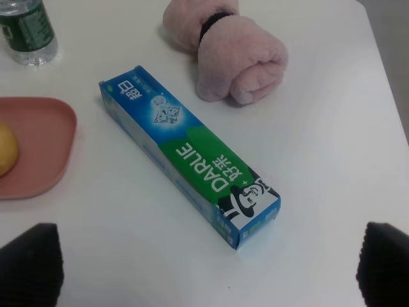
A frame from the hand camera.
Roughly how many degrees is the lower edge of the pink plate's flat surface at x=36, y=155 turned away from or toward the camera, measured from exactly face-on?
Toward the camera by 37°
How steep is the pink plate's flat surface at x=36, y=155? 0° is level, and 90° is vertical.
2°
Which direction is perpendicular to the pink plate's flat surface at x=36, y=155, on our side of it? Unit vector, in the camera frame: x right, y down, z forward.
(0.04, -0.57, -0.82)
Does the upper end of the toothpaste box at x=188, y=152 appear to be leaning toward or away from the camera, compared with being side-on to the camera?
Away from the camera
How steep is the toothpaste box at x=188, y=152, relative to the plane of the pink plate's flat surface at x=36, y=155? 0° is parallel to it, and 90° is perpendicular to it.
0°
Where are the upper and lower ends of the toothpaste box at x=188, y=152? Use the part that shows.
x=110, y=72 and x=263, y=229
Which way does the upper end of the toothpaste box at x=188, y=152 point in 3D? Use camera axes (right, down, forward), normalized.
(-0.64, -0.64, 0.42)
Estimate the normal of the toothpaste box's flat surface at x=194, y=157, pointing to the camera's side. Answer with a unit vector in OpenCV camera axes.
(0.04, -0.58, -0.82)
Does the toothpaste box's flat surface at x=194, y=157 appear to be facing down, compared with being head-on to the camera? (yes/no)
No
